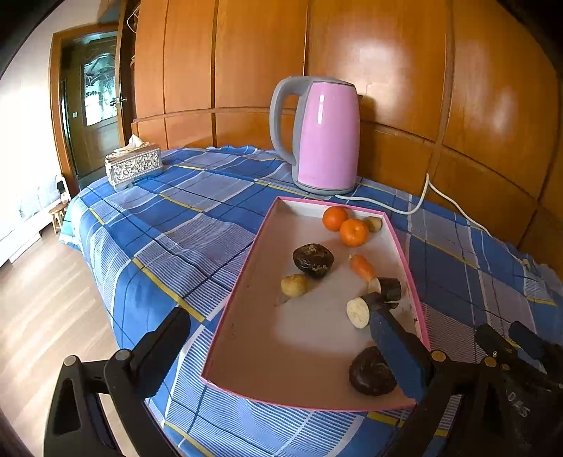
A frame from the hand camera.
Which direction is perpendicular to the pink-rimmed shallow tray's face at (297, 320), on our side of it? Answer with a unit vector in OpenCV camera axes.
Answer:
[0.05, -0.83, -0.56]
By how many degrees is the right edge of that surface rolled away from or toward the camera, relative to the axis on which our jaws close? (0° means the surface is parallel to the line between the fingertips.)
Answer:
2° away.
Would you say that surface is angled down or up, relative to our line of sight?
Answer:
Up.
